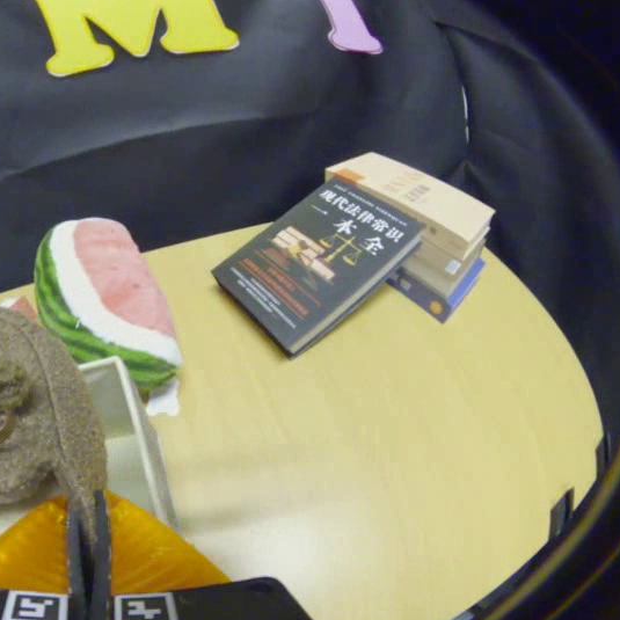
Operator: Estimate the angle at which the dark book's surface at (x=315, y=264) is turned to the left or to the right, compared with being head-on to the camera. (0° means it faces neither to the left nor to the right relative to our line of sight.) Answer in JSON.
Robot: {"direction": "left", "degrees": 7}
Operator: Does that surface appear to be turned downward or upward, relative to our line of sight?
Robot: up
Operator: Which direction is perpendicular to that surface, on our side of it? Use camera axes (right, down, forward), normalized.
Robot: x=-0.10, y=-0.45, z=-0.89
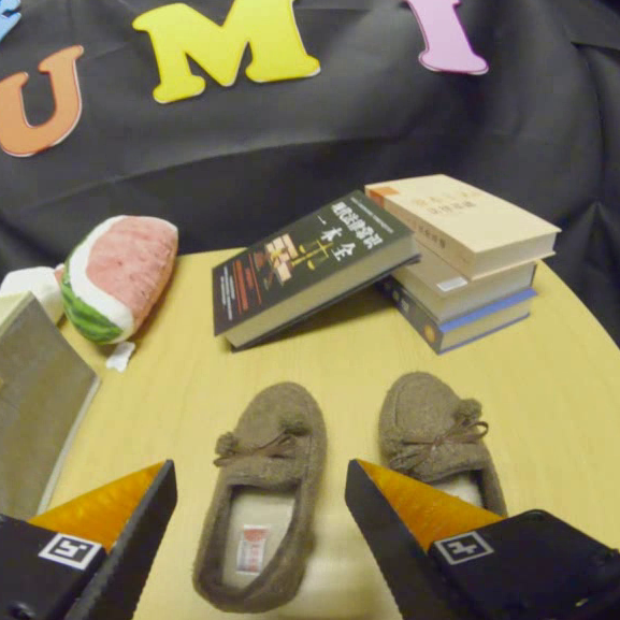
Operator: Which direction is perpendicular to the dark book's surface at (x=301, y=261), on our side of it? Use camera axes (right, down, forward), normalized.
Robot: x=-0.43, y=-0.61, z=-0.67
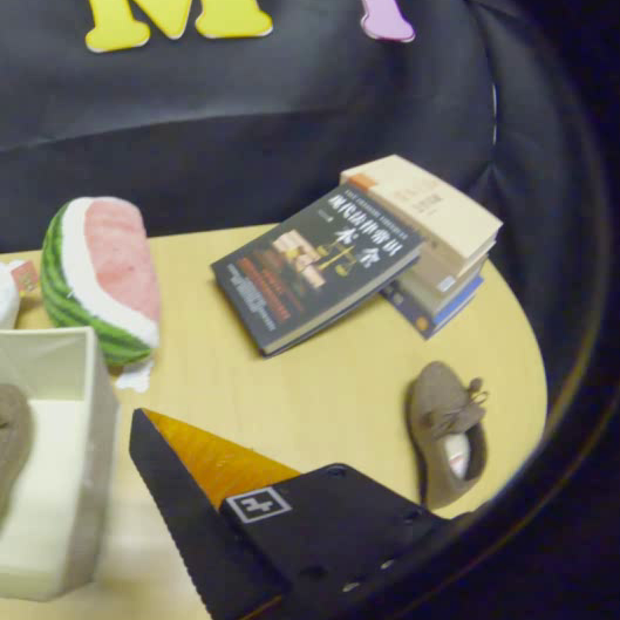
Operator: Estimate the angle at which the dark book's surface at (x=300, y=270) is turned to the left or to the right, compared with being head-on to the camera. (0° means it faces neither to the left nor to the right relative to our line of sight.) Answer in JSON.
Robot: {"direction": "left", "degrees": 8}
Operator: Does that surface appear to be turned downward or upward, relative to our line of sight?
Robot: up
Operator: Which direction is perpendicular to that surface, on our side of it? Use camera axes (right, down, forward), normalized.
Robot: x=-0.08, y=-0.47, z=-0.88
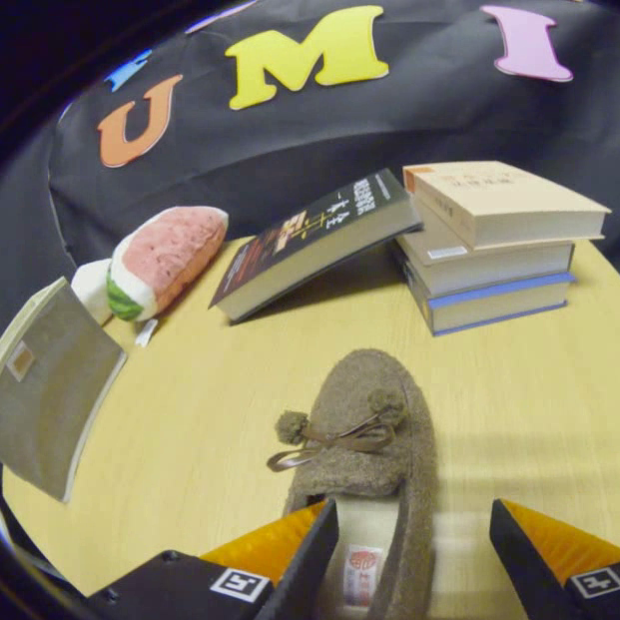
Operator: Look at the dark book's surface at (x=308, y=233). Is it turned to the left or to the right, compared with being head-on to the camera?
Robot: left
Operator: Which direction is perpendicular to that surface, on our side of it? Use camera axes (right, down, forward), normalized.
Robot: x=-0.61, y=-0.61, z=-0.51
